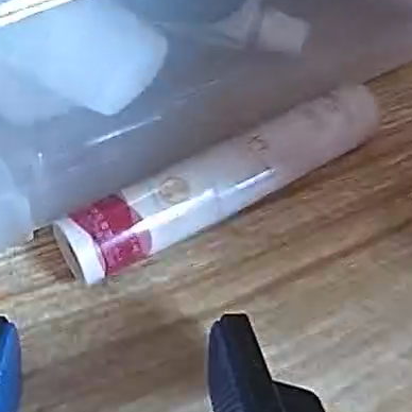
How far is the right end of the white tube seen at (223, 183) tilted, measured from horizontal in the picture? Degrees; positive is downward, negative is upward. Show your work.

Ends: right (377, 100); left (66, 264)
Result: -28

